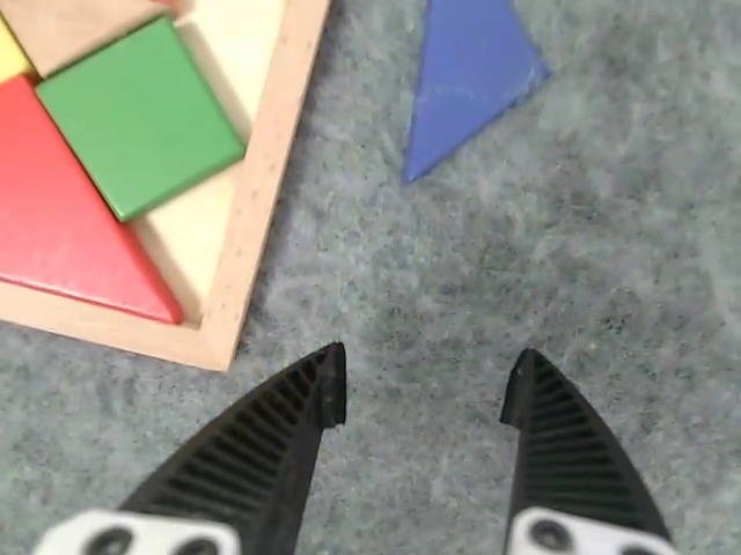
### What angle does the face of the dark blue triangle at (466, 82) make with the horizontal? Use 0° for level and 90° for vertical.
1°.

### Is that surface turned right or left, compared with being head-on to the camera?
Right.

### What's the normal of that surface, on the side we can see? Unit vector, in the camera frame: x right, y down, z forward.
[0.11, 0.15, -0.98]

